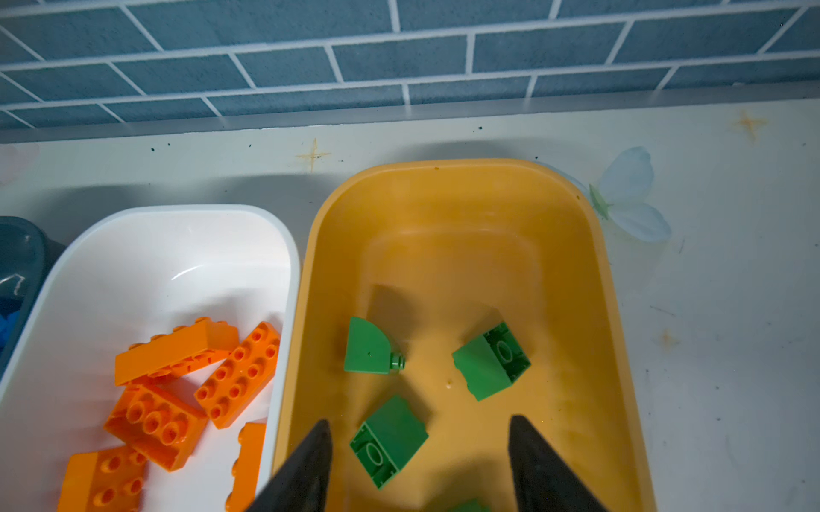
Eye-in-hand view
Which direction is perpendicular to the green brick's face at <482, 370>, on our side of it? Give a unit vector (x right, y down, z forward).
[-0.67, 0.09, -0.74]
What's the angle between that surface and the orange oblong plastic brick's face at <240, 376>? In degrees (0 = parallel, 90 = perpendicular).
45°.
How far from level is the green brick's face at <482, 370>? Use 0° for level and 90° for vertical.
45°.
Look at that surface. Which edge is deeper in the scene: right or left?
Left.
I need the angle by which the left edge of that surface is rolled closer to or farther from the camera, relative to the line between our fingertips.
Farther by 41°.
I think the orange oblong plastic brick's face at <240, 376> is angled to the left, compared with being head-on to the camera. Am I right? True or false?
True.
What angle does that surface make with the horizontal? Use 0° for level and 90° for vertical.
1°.
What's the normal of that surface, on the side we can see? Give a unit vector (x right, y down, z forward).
[-0.09, -0.36, -0.93]
